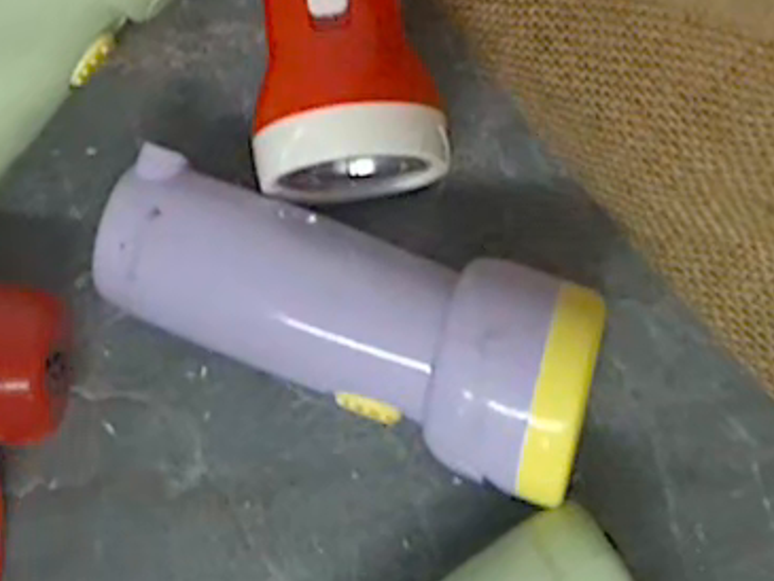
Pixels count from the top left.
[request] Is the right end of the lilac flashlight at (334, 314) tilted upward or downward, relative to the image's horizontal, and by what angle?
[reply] down by 22°
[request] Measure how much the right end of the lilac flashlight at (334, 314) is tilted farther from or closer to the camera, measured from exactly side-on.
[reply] closer by 13°
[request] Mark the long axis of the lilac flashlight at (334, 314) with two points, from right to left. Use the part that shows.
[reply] (584, 417) and (101, 218)
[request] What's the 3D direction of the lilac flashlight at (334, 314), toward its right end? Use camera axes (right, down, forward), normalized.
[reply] [0.93, 0.32, -0.19]
